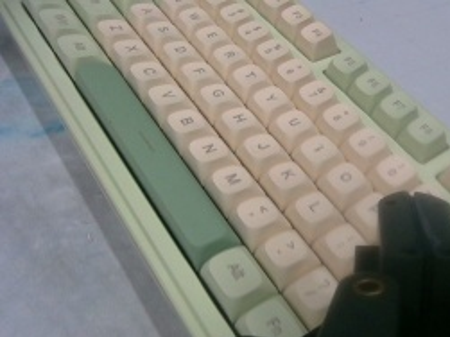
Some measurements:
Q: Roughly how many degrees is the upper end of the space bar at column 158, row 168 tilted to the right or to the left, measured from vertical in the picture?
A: Left by 34 degrees
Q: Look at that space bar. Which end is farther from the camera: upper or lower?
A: Upper
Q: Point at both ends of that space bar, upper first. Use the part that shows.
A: column 86, row 60 and column 218, row 258
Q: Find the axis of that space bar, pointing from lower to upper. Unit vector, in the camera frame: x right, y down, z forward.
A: [-0.45, -0.64, 0.63]
